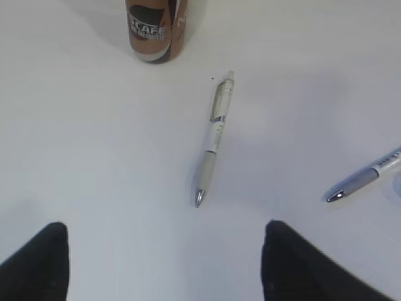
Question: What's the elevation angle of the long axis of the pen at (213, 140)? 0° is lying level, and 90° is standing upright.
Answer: 0 degrees.

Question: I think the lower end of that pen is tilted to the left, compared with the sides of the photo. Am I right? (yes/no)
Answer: Yes.

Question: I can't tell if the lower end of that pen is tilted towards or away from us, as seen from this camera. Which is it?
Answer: Towards us.

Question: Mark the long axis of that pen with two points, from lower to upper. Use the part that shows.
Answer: (197, 207) and (229, 71)

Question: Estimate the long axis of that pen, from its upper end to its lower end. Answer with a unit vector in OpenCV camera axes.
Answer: [-0.22, 0.90, -0.37]

